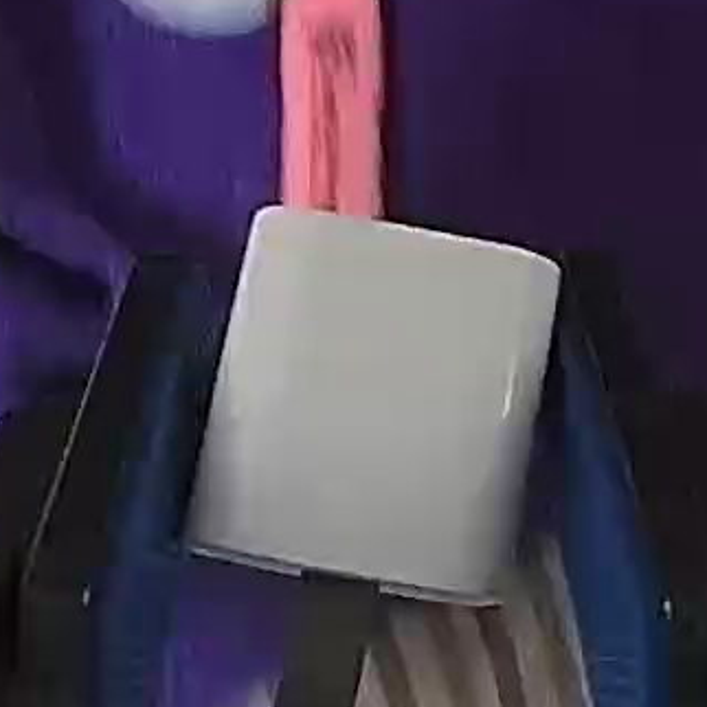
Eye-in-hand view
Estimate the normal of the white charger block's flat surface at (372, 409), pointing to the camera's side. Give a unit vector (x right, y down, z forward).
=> [0.07, -0.06, -1.00]
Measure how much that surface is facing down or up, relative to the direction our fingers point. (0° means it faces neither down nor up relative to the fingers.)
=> Up by 36 degrees.
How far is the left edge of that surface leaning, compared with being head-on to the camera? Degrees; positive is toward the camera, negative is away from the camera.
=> 5
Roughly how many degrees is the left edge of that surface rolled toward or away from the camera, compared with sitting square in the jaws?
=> Toward by 4 degrees.
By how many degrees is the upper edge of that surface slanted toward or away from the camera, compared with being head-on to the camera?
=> Away by 1 degree.
